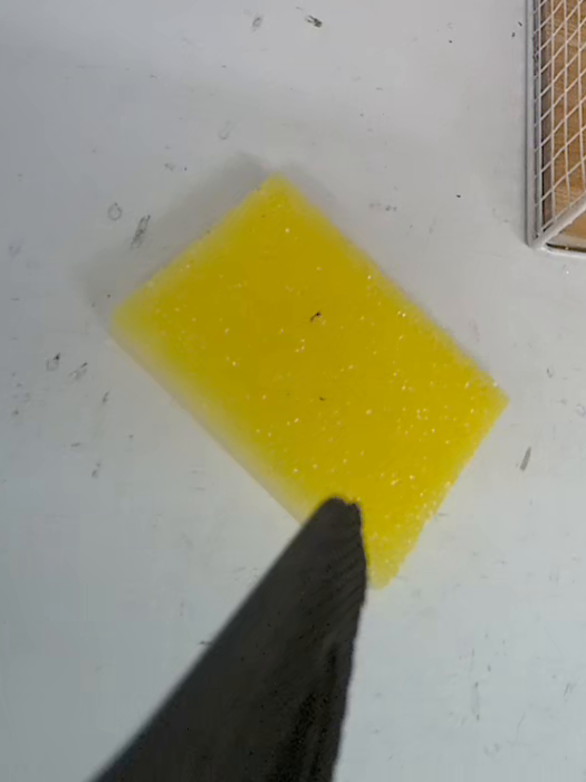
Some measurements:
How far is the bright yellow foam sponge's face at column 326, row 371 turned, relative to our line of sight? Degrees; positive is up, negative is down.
13
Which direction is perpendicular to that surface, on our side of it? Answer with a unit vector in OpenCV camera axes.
x=0.16, y=-0.20, z=-0.97
